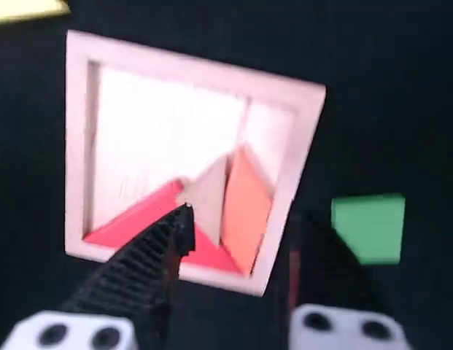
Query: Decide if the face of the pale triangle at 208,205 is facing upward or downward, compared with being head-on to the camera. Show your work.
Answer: Normal (right, down, forward): [0.00, 0.31, -0.95]
Result: Downward
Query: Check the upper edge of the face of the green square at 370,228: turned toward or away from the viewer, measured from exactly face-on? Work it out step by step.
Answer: Normal (right, down, forward): [-0.01, 0.33, -0.94]
Result: Toward the viewer
